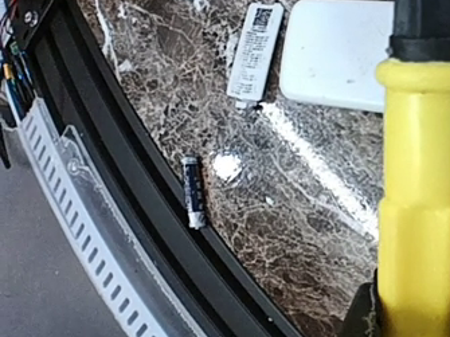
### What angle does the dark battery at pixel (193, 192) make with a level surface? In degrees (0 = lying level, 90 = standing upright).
2 degrees

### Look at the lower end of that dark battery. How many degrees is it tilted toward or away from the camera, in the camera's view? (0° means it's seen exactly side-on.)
1 degree toward

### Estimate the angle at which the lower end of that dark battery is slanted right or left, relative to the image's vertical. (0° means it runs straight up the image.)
7 degrees right

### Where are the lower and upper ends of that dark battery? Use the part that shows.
(198, 228) and (190, 156)

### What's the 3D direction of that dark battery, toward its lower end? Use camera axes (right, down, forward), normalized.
(0.10, 0.99, -0.06)

